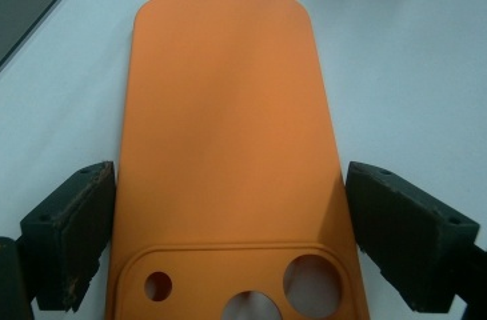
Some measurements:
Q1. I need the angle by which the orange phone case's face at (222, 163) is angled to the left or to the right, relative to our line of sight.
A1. Right by 3°.

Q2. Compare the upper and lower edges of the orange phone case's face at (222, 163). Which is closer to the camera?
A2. Lower.

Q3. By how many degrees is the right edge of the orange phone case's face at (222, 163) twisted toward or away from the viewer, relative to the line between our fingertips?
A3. 0°.

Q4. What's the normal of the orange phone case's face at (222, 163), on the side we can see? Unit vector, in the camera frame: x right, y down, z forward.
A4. x=0.12, y=-0.39, z=-0.92

